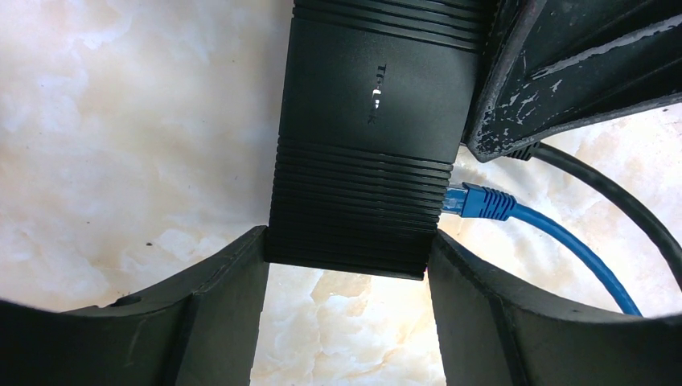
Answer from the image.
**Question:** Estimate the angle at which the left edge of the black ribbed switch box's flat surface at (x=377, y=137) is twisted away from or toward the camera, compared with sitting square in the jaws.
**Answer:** Toward by 3 deg.

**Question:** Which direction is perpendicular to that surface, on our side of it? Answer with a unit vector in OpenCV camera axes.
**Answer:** (0.03, 0.27, -0.96)

